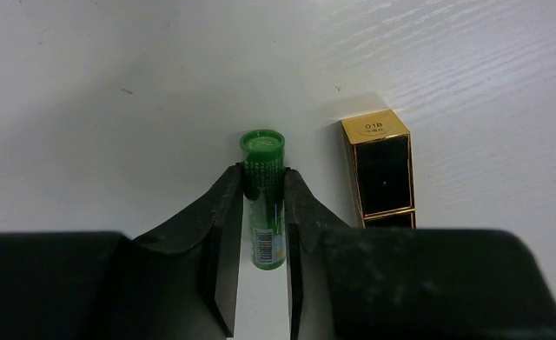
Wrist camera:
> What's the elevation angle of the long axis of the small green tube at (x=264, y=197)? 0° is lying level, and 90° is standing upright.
1°
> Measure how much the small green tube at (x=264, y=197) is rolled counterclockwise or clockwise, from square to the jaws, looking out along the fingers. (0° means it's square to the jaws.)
1° CCW
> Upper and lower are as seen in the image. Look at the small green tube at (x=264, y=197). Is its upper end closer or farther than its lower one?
closer
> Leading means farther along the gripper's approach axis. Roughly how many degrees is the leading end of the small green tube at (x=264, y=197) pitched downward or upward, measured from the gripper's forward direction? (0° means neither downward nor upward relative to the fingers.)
65° up
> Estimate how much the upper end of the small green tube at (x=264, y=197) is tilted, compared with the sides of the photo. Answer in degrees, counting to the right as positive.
-3
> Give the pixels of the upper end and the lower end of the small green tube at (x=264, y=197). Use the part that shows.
(x=261, y=129) and (x=268, y=269)
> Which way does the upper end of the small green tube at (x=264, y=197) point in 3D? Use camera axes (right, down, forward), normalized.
(-0.03, -0.85, -0.52)
